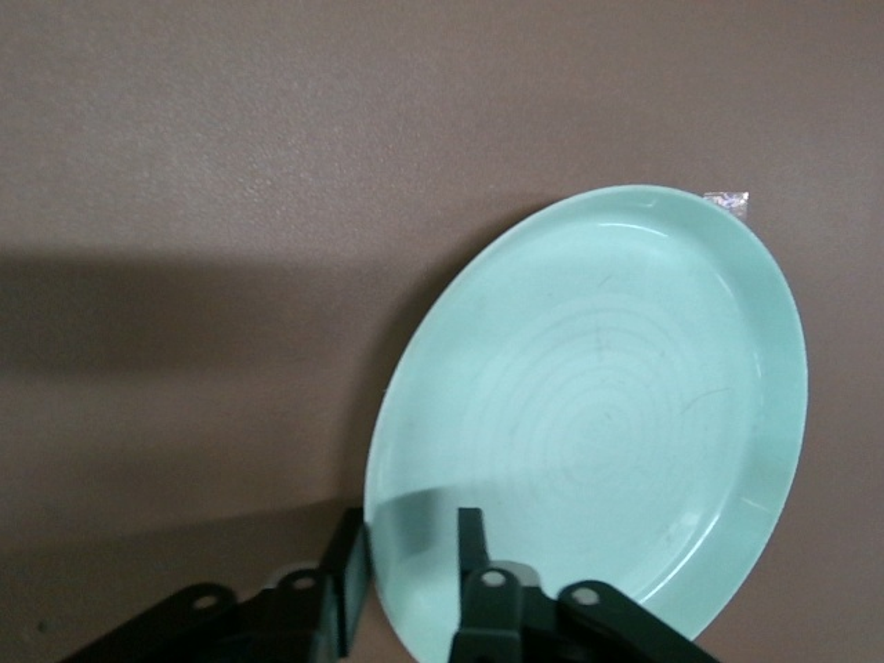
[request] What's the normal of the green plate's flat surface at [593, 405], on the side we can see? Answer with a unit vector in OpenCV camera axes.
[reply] x=0.37, y=0.20, z=-0.91
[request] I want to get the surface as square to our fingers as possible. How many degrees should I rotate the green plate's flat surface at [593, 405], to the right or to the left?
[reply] Turn it left by 22°
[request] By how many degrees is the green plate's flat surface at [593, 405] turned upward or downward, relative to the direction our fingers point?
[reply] Down by 8°
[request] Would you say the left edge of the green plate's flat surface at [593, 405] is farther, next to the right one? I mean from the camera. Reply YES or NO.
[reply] NO
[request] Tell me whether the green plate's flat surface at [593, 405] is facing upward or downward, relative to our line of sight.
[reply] Down
